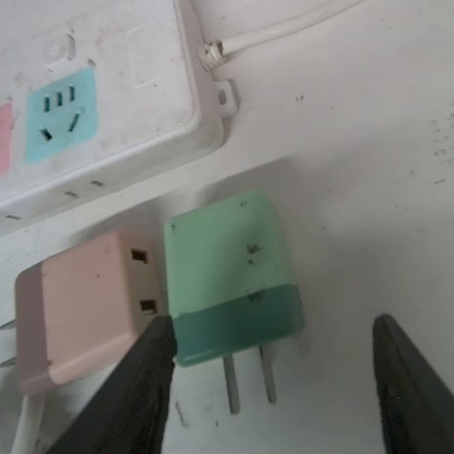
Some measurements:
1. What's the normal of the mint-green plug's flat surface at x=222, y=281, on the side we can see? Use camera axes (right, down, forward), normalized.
[-0.35, -0.13, -0.93]
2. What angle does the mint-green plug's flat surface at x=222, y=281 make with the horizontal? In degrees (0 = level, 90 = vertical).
1 degree.
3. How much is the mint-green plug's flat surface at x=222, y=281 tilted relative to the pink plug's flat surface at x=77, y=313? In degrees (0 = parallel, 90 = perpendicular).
8 degrees.
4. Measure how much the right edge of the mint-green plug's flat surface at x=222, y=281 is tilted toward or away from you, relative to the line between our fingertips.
14 degrees toward.
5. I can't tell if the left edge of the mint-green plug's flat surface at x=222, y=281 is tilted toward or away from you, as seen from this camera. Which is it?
Away.
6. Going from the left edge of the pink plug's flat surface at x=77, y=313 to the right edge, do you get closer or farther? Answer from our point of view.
Closer.
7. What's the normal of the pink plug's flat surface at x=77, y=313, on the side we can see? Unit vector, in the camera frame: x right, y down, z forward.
[-0.23, -0.08, -0.97]
